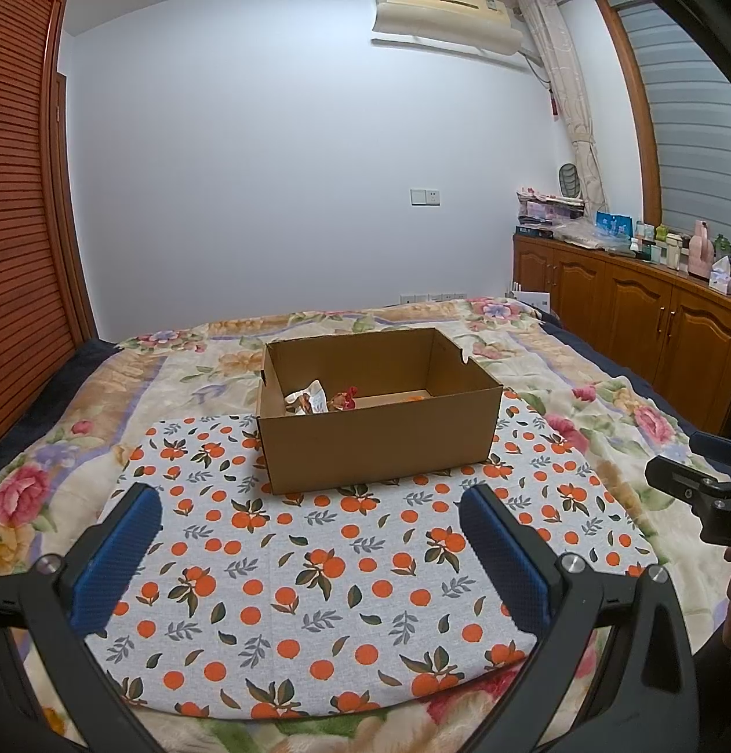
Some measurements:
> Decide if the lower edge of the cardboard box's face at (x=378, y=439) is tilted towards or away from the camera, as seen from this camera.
away
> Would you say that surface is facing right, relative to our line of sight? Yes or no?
yes
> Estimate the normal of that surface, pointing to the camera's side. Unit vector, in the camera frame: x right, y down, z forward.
x=0.23, y=0.47, z=-0.85
